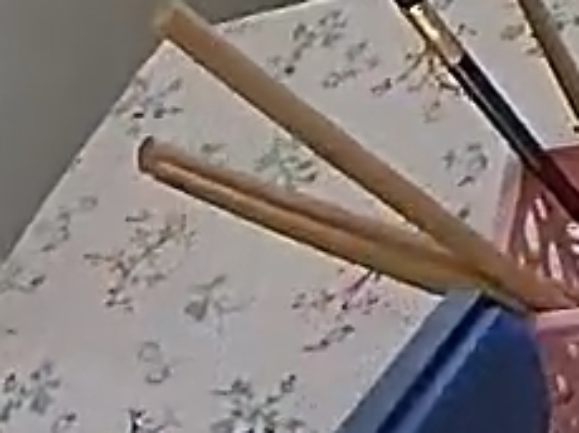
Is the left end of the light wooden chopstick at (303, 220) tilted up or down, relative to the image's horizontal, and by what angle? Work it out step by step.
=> Ends: left (137, 154); right (472, 281)
Result: 21 deg up
